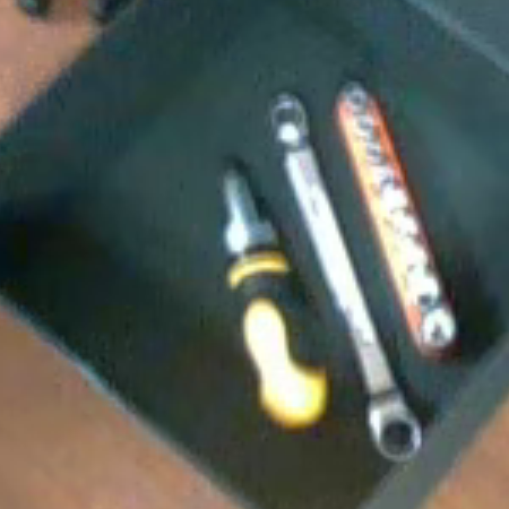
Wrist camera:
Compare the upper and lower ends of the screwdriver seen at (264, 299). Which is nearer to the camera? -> lower
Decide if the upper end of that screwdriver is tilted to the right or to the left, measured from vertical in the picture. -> left
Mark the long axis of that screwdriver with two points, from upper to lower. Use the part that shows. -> (233, 167) and (296, 429)
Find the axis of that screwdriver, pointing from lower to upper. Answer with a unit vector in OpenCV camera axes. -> x=-0.20, y=-0.86, z=0.47
